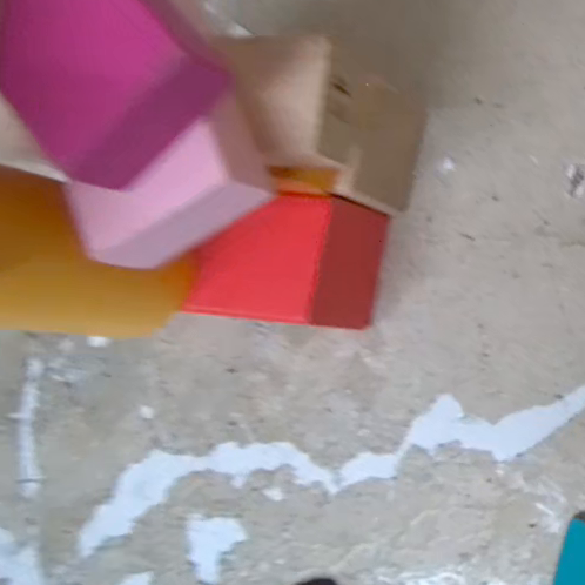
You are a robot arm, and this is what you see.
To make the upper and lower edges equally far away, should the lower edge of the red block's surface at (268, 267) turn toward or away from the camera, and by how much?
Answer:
turn it 6 deg away from the camera
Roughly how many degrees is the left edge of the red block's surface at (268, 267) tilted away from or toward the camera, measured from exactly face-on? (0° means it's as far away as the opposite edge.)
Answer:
33 deg away
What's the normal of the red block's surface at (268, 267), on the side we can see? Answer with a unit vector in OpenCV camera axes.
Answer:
[-0.53, -0.06, -0.85]
